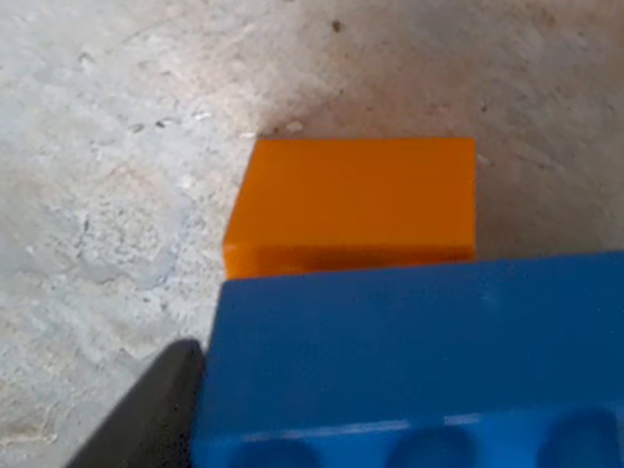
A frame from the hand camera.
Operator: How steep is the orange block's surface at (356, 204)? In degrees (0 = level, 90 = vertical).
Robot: 87 deg
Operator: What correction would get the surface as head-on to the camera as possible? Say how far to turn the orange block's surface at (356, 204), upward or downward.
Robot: turn it 51 deg down
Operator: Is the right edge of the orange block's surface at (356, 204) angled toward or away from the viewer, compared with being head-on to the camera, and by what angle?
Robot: 6 deg toward
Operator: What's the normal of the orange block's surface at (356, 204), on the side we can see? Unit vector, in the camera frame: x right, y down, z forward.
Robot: [-0.09, -0.76, -0.65]
